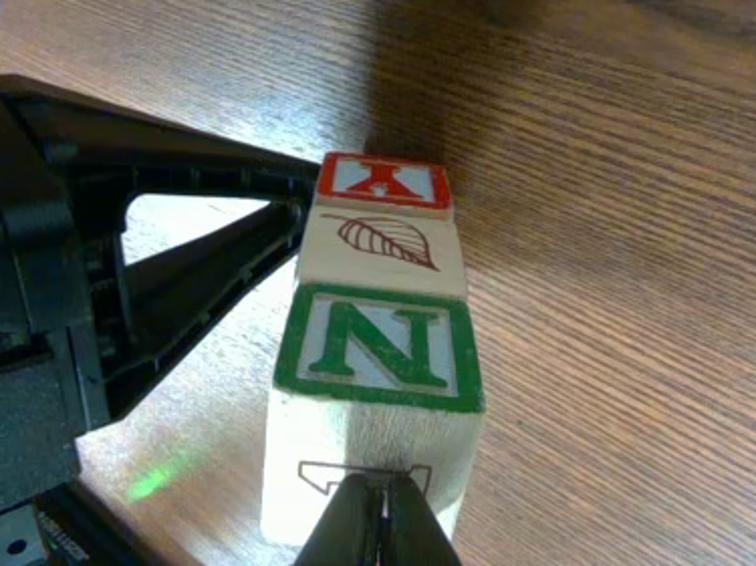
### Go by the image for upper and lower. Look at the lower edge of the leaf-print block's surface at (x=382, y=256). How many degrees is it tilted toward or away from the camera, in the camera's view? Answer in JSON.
{"direction": "toward", "degrees": 57}

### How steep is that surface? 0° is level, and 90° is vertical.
86°

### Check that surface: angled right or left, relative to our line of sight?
Right

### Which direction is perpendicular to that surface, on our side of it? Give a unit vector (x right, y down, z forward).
x=0.15, y=-0.81, z=-0.57

